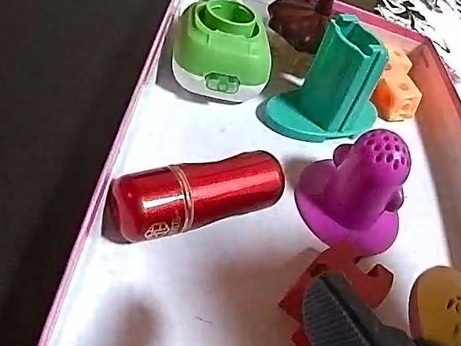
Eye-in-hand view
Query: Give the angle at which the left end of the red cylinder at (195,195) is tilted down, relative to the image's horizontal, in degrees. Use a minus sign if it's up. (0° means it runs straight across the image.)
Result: 13
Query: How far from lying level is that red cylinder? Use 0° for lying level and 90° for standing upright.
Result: 2 deg
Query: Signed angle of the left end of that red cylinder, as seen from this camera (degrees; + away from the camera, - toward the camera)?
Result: -29
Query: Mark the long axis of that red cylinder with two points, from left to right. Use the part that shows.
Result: (105,215) and (284,173)
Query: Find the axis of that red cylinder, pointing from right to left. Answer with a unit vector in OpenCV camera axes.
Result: (-0.82, 0.18, -0.54)
